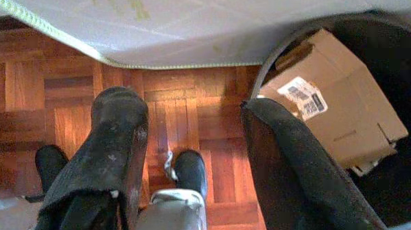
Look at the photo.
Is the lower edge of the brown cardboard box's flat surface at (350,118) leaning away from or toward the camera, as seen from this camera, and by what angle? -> Away by 4°
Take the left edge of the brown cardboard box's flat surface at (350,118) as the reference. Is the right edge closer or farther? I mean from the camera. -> Closer
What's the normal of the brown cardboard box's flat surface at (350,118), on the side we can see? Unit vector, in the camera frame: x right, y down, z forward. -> x=-0.74, y=0.06, z=-0.67
